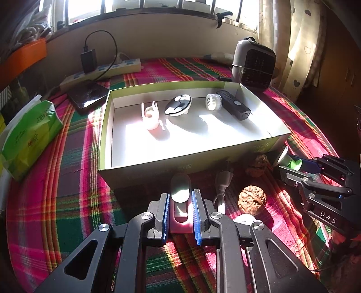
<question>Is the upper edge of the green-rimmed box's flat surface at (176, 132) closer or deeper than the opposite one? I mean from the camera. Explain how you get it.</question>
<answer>Normal (right, down, forward): x=0.09, y=-0.63, z=-0.77
Result: Deeper</answer>
